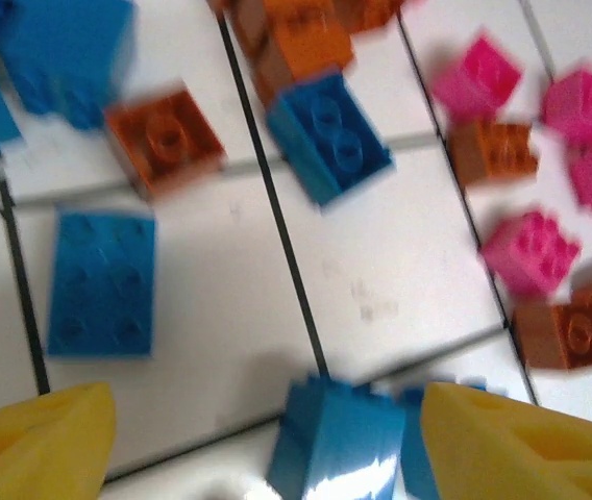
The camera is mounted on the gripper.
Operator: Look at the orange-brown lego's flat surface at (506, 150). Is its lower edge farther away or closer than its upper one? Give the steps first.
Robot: Normal (right, down, forward): (0.28, -0.19, -0.94)
Result: closer
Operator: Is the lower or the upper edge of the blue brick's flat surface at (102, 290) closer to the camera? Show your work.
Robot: Normal (right, down, forward): (0.37, -0.24, -0.90)
Result: lower
